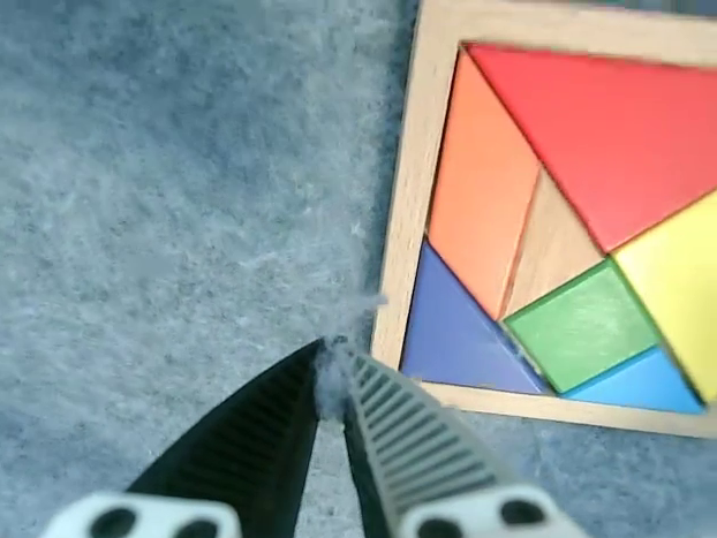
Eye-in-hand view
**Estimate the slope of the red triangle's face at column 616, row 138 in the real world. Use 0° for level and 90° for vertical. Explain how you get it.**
Normal (right, down, forward): [-0.06, 0.44, -0.90]
Up: [-0.05, 0.44, -0.90]
Result: 1°

